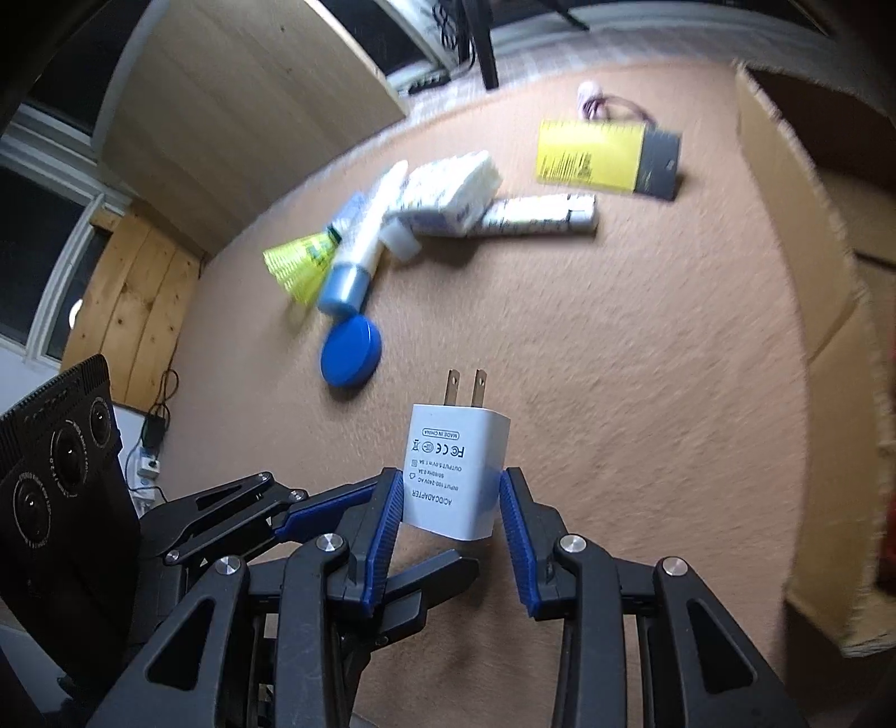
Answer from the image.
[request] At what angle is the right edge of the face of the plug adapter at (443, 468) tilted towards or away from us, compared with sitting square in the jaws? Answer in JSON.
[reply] {"direction": "towards", "degrees": 28}
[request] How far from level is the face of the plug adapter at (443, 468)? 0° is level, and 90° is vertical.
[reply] 3°
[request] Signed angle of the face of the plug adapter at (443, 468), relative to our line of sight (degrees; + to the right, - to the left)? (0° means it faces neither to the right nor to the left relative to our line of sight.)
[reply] -29
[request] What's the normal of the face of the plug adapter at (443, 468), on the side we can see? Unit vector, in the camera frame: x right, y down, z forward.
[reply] [-0.47, -0.35, -0.81]
